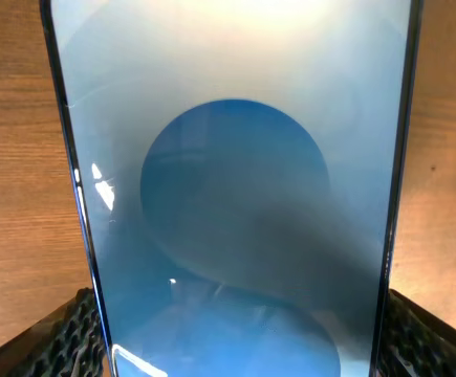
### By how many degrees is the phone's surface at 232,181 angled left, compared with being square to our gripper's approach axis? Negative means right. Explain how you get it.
Normal (right, down, forward): x=-0.04, y=0.29, z=-0.96
Fingers: x=0.04, y=-0.44, z=0.90
Result: 0

